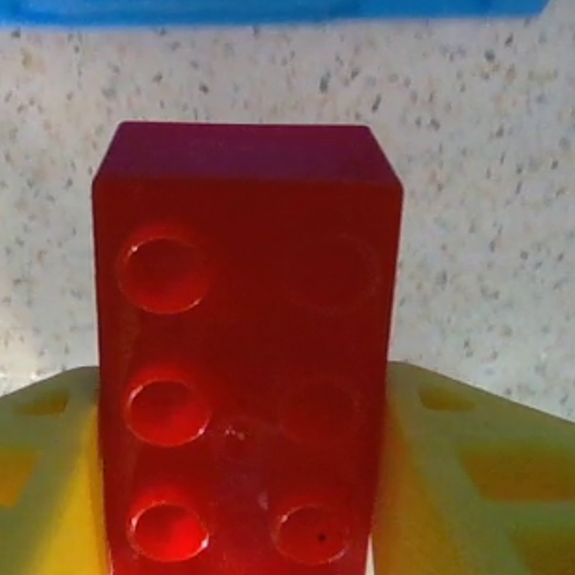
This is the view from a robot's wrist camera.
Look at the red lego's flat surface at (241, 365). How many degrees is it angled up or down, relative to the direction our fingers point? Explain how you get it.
Normal (right, down, forward): (0.09, 0.39, -0.91)
Fingers: (-0.06, -0.62, 0.78)
Result: Up by 15°
